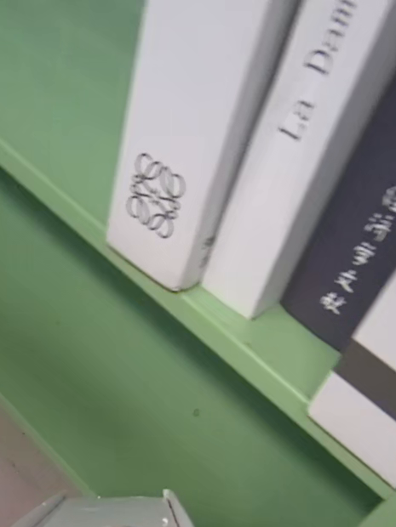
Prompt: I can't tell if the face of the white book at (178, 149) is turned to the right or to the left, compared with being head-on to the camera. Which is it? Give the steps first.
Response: Normal (right, down, forward): (-0.52, 0.32, -0.79)
Result: To the left

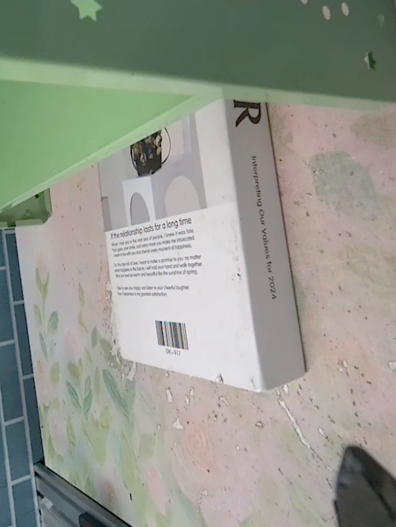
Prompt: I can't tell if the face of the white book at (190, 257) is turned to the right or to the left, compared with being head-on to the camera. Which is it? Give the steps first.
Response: Normal (right, down, forward): (-0.75, 0.13, -0.65)
Result: To the left

